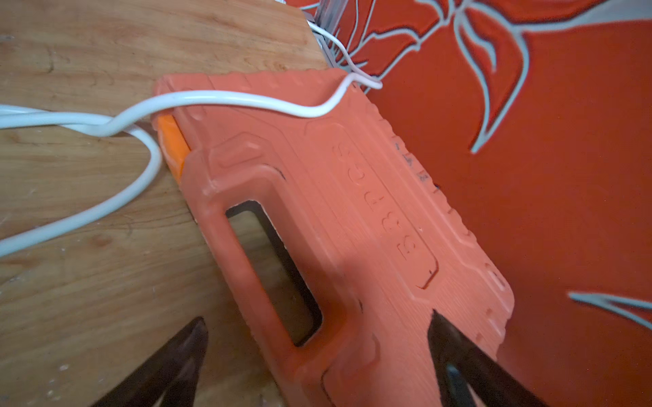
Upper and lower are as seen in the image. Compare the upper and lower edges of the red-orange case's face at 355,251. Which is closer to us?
Lower.
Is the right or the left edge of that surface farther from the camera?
Right.
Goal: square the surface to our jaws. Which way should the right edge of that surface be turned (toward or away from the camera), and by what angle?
Turn it 24 degrees toward the camera.
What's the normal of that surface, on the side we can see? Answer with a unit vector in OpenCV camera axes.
x=0.42, y=-0.46, z=-0.78
